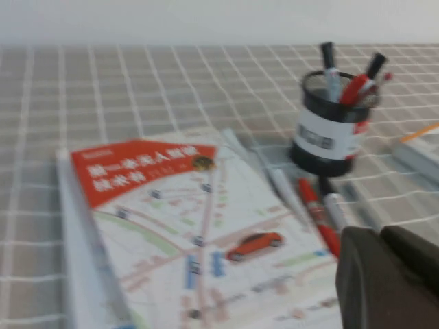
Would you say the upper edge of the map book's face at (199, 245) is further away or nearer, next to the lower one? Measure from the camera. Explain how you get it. Normal (right, down, forward): [0.06, -0.78, -0.62]
Result: further away
